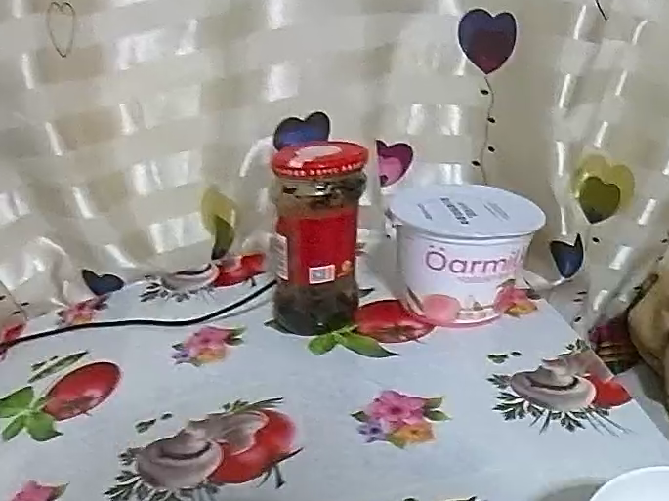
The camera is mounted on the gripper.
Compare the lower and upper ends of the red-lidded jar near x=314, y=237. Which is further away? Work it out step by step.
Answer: Ends: upper x=321, y=141; lower x=313, y=334
Axis, lower to upper (right, down, forward): (0.01, -0.91, -0.42)
Result: the lower end
